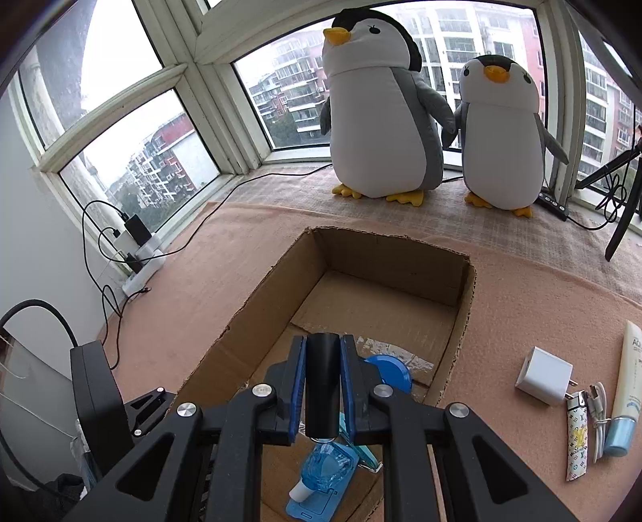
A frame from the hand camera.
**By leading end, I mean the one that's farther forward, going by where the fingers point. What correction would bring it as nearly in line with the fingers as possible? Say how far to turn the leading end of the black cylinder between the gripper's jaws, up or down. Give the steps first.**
Ends: upper x=322, y=333; lower x=322, y=439
Axis, lower to upper (right, down, forward): (0.00, -0.95, 0.32)
Fingers: (0.00, -0.19, 0.98)
Result: turn it 61° down

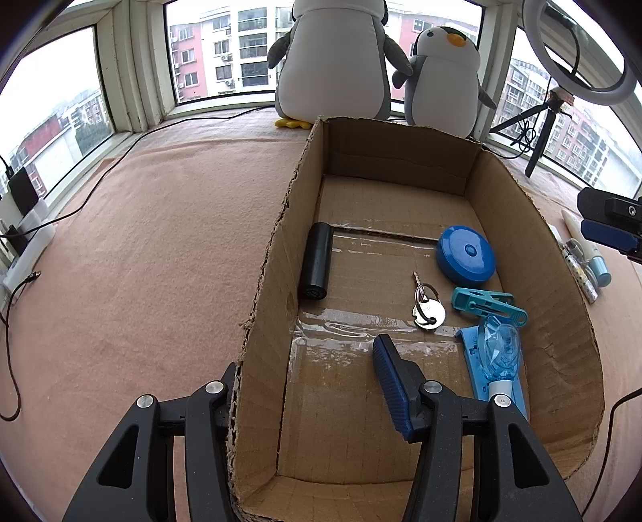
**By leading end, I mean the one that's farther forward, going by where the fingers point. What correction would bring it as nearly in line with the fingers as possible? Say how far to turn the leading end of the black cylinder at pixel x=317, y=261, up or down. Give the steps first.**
Ends: upper x=323, y=222; lower x=311, y=299
Axis, lower to upper (right, down, forward): (0.12, -0.78, 0.62)
Fingers: (-0.01, -0.22, 0.98)
Result: turn it 39° down

